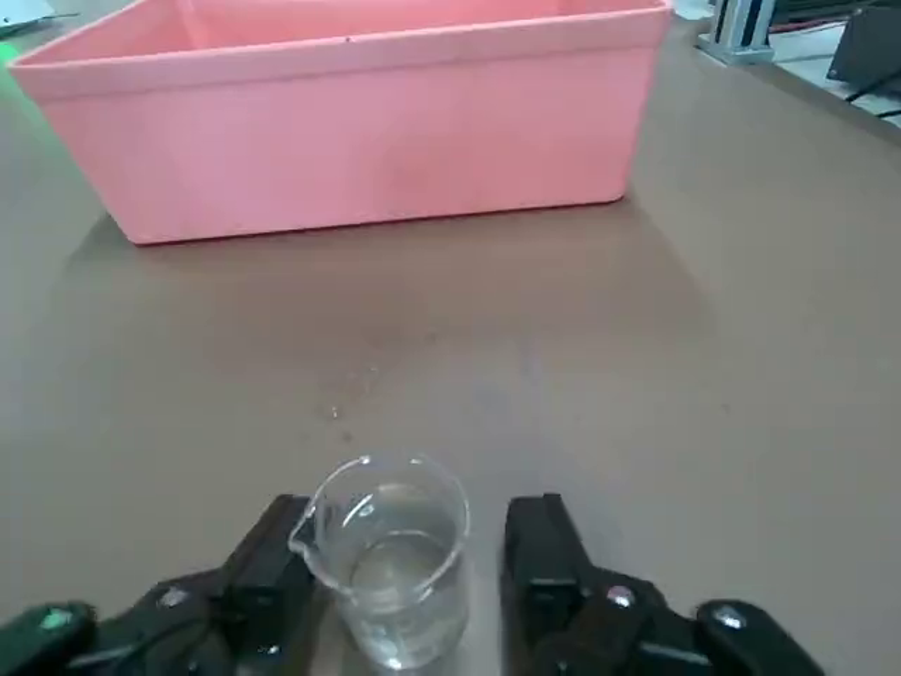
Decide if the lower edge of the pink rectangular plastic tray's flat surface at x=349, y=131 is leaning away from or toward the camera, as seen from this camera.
away
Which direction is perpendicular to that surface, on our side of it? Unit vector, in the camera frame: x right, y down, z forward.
x=0.06, y=0.72, z=-0.69
